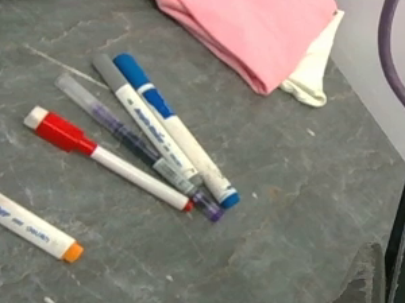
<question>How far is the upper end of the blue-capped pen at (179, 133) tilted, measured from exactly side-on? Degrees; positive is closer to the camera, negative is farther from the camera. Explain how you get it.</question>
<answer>Ends: upper (119, 54); lower (234, 204)
Axis, lower to upper (right, down, forward): x=-0.55, y=-0.77, z=0.32
Result: -22</answer>
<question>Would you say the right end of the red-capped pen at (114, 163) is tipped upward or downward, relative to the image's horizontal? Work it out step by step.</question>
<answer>Ends: right (190, 208); left (29, 113)
Result: Down</answer>
